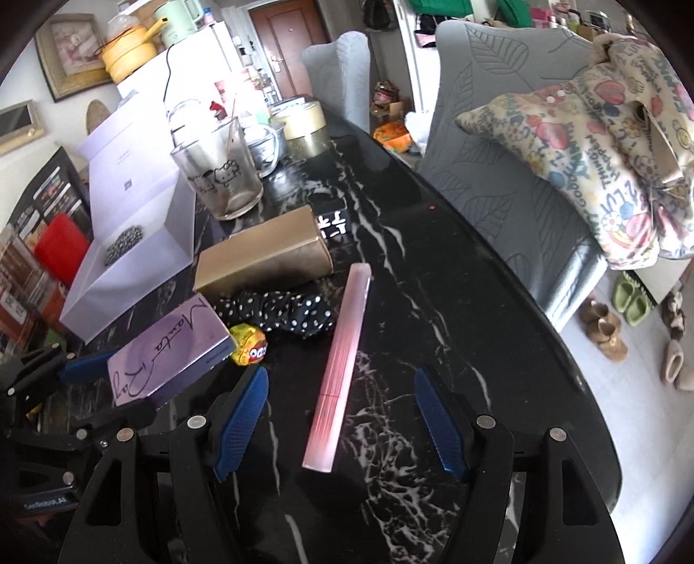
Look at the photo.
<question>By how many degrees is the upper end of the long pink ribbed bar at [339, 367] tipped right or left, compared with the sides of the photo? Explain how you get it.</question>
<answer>Ends: upper [360, 262]; lower [317, 470]
Result: right by 12°</answer>
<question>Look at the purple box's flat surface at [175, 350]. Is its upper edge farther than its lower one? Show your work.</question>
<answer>Normal (right, down, forward): (-0.02, -0.69, -0.72)
Result: yep</answer>
